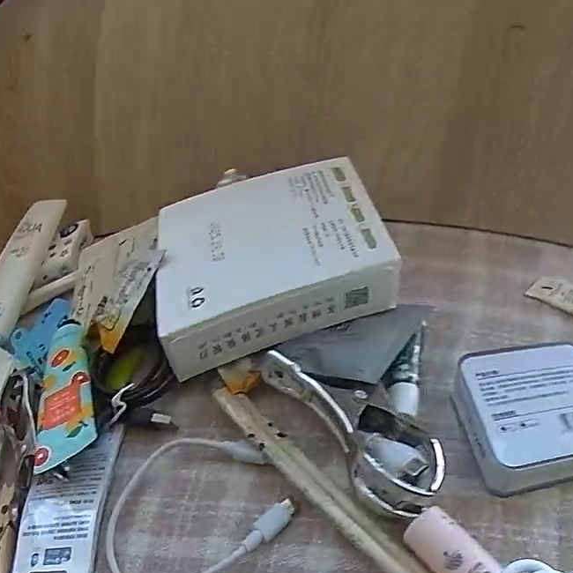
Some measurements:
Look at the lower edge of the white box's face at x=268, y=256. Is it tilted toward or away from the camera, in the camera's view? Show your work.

Normal (right, down, forward): x=-0.16, y=-0.74, z=-0.66
Result: toward the camera

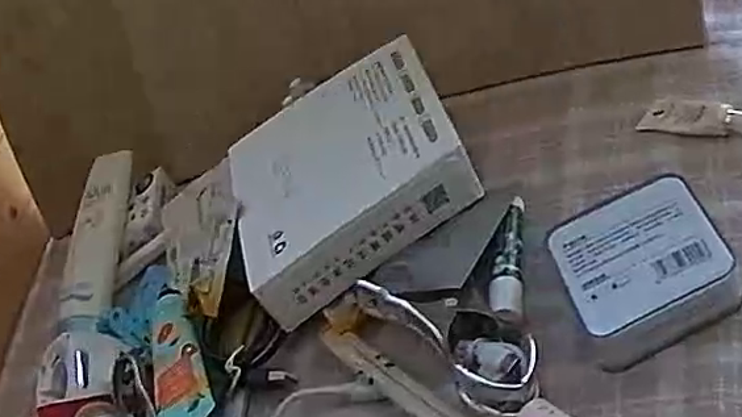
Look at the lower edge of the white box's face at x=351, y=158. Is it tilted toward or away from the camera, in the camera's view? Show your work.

Normal (right, down, forward): x=-0.46, y=-0.63, z=-0.63
Result: toward the camera

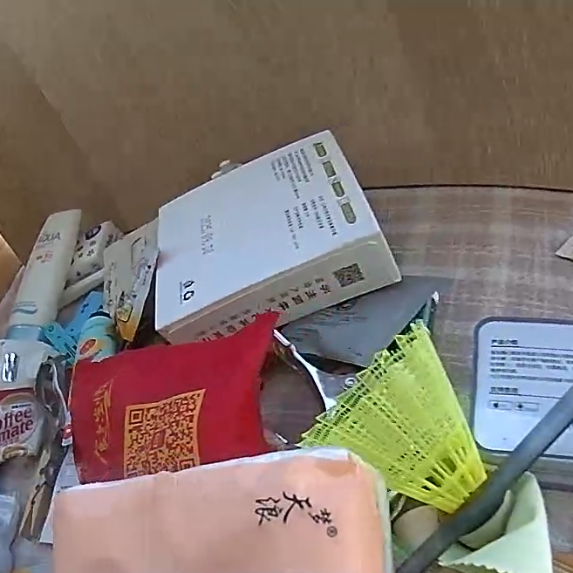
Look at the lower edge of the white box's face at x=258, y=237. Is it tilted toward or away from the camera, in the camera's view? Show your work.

Normal (right, down, forward): x=-0.42, y=-0.64, z=-0.64
Result: toward the camera

